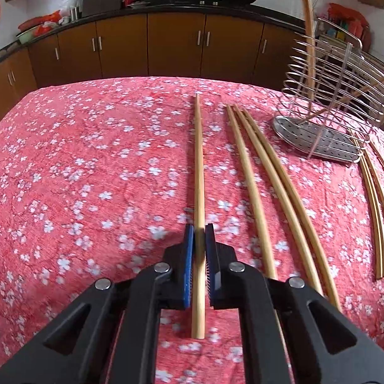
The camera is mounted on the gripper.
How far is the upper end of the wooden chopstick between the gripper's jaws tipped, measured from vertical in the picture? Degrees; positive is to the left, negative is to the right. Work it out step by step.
Ends: upper (198, 93); lower (200, 338)
Result: 0
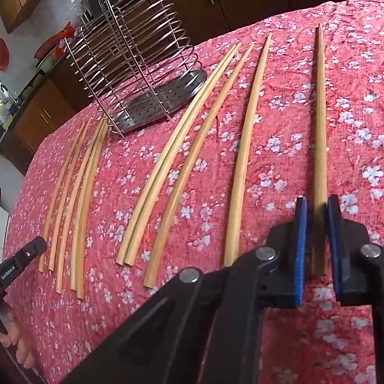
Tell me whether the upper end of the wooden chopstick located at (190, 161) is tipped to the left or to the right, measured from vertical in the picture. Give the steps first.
Ends: upper (253, 43); lower (147, 287)
Result: right
